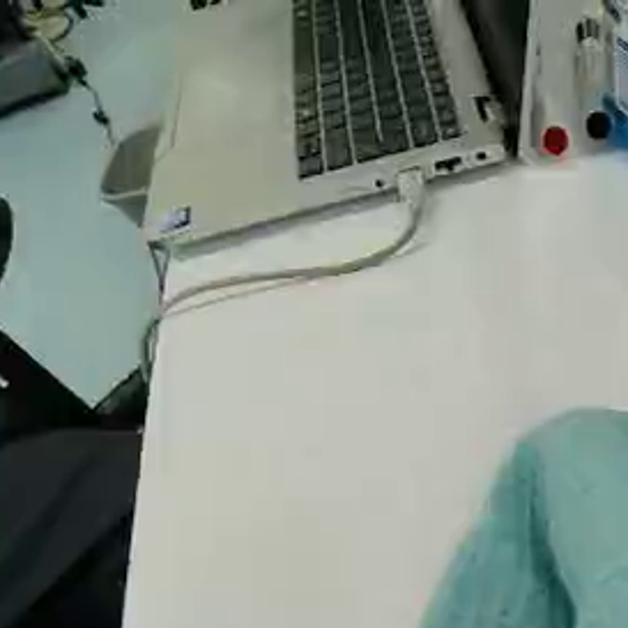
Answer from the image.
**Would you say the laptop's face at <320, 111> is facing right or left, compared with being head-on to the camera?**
Left.

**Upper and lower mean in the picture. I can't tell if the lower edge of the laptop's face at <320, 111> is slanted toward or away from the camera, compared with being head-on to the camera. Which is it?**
Toward.

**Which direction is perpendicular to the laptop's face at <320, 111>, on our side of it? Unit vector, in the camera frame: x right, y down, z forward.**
(-0.46, -0.69, -0.56)

